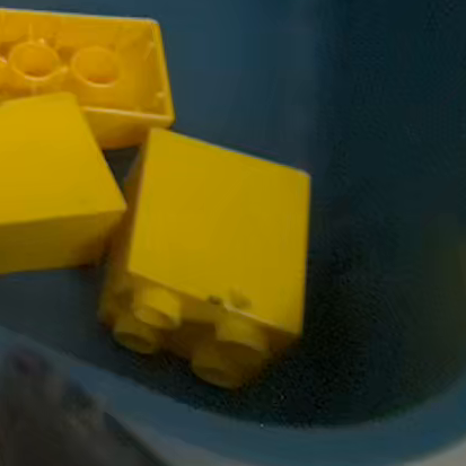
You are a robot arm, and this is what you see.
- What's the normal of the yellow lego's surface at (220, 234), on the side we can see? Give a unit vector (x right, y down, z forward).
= (0.32, -0.46, -0.83)
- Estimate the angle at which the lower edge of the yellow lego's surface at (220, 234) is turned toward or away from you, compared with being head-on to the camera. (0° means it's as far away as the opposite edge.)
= toward me by 29°
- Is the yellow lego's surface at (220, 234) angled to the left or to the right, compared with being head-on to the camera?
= to the right
